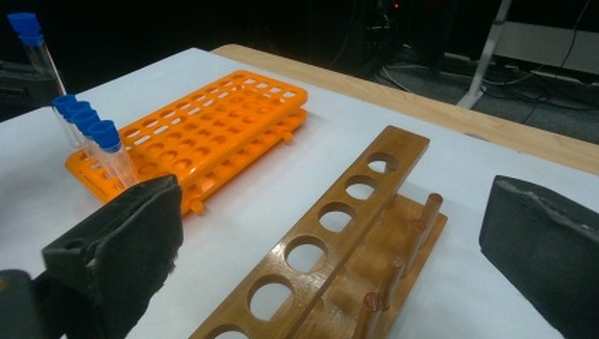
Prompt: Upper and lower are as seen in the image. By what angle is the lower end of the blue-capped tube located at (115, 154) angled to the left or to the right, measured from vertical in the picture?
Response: 28° right

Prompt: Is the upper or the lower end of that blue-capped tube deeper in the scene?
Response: lower

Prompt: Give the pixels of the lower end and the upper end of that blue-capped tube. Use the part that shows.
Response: (132, 185) and (97, 121)

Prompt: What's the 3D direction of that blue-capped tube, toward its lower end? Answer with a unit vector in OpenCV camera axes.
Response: [-0.07, 0.66, 0.75]

